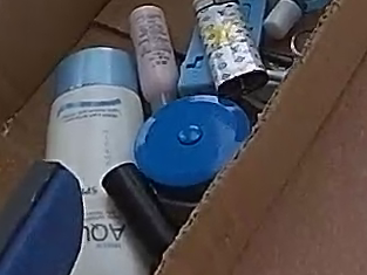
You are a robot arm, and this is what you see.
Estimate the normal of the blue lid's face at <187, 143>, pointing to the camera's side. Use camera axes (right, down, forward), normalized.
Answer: x=-0.30, y=-0.64, z=-0.71
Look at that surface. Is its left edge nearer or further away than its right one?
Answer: further away
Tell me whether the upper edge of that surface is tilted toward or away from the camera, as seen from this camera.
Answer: away from the camera
